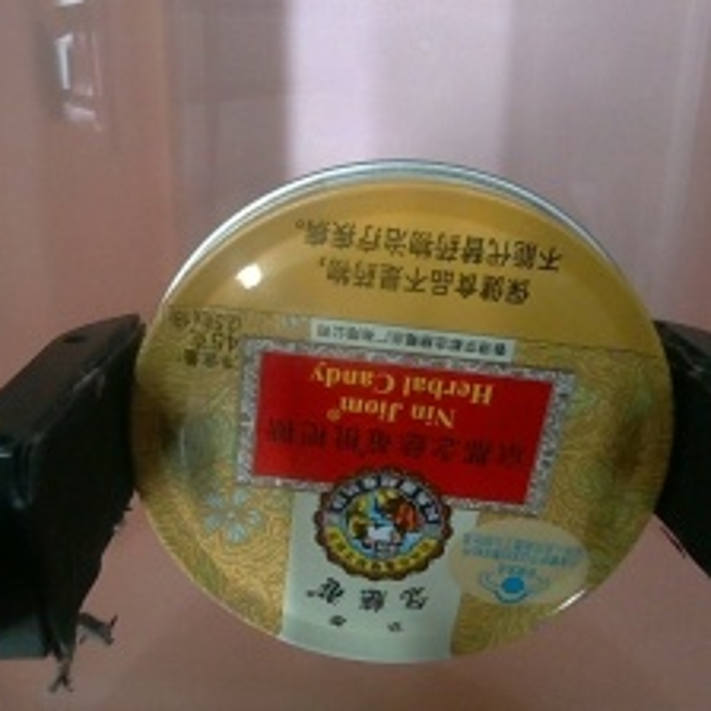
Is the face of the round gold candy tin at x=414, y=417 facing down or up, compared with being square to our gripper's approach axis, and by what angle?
2° up
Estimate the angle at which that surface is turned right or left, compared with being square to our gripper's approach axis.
3° left
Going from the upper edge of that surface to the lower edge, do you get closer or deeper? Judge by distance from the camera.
deeper
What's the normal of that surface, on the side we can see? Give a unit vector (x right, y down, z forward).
(0.00, 0.31, -0.95)
